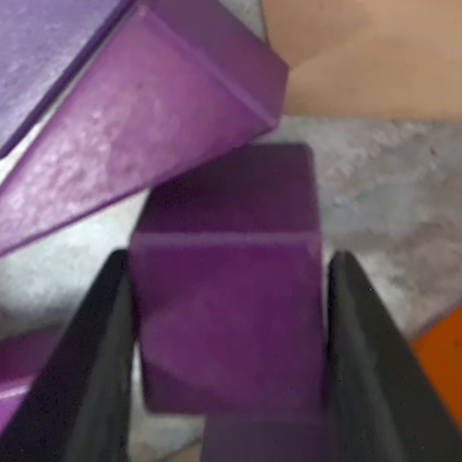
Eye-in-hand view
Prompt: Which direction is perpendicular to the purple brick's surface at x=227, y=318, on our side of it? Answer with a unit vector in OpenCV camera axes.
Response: (-0.10, 0.52, -0.85)

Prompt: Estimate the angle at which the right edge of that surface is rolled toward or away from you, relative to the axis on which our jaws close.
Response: toward me by 4°

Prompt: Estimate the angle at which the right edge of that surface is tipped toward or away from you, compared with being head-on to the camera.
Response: toward me by 7°

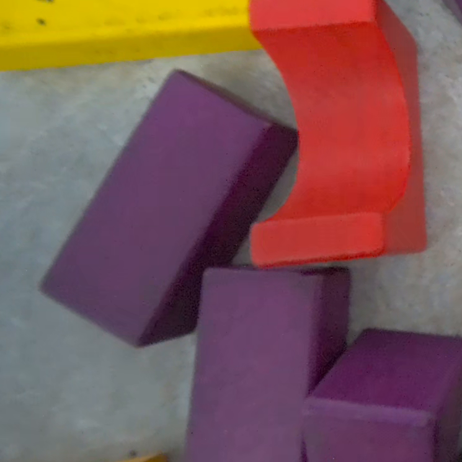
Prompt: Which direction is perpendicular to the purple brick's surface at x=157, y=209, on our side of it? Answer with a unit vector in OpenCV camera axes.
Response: (-0.61, -0.01, -0.79)

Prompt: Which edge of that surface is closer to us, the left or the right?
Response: the right edge

